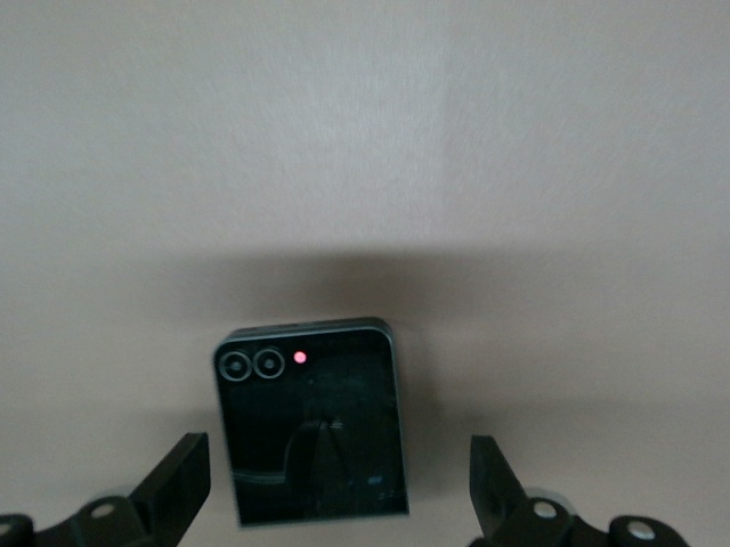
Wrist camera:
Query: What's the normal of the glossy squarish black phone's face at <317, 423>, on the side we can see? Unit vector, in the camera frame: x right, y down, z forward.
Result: x=0.00, y=0.16, z=-0.99
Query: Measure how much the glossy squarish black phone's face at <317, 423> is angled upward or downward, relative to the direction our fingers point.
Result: downward by 5°
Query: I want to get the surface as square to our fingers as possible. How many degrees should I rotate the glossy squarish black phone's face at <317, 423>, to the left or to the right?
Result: 0°
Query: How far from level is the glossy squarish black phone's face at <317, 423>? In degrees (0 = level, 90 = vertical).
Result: 1°
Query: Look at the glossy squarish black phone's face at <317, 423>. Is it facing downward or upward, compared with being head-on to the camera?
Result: downward
